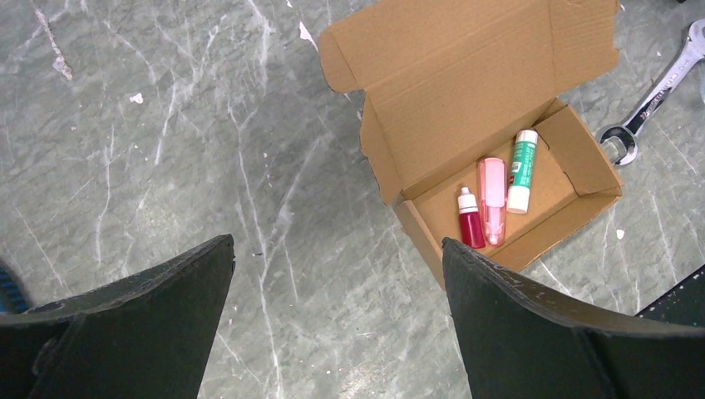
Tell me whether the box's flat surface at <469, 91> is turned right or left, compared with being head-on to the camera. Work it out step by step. Normal (right, down, forward): [0.33, 0.31, -0.89]
Result: Right.
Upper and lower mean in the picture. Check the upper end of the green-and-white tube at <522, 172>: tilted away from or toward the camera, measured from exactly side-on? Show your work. Ends: upper <527, 129>; lower <516, 213>
Axis, lower to upper (right, down, forward): [0.21, -0.96, 0.20]
Result: Away.
